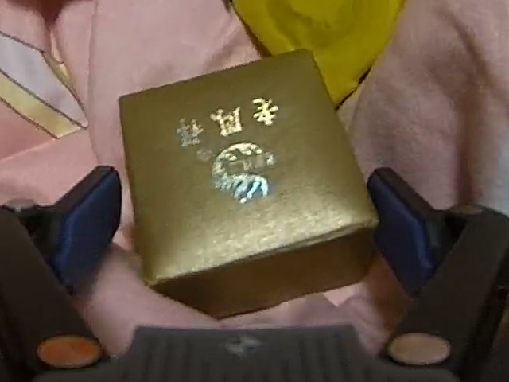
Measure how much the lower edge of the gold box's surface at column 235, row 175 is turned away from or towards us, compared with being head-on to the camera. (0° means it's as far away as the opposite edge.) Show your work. Normal (right, down, forward): x=-0.08, y=-0.45, z=-0.89
Result: 28° towards us
